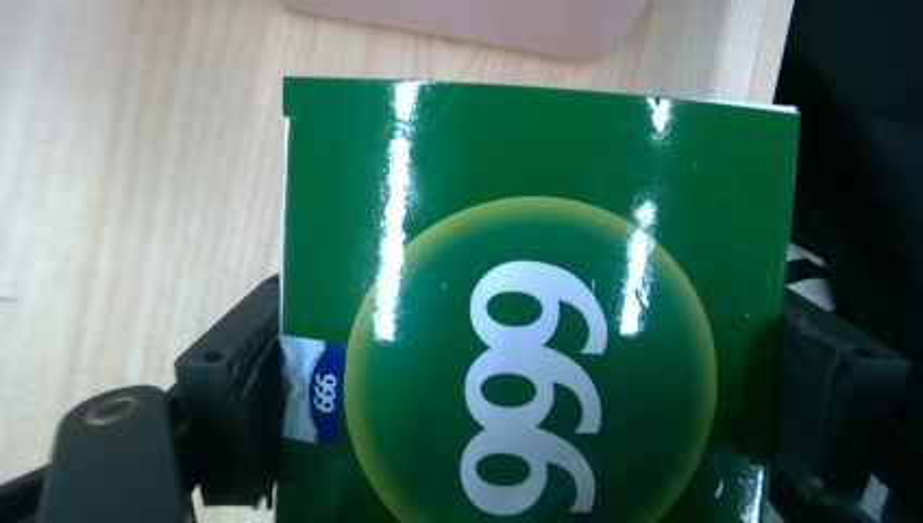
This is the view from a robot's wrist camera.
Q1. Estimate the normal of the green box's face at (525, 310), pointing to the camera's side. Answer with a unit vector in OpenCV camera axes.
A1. [-0.01, 0.05, -1.00]

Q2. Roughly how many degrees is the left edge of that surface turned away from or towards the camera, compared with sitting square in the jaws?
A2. 1 degree away

